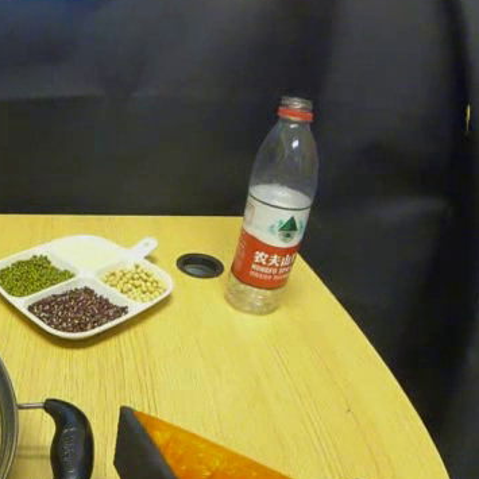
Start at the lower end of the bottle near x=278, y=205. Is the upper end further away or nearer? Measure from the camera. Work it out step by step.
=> Ends: upper x=299, y=97; lower x=244, y=311
Axis, lower to upper (right, down, forward): x=0.24, y=-0.93, z=-0.27
Result: Nearer.
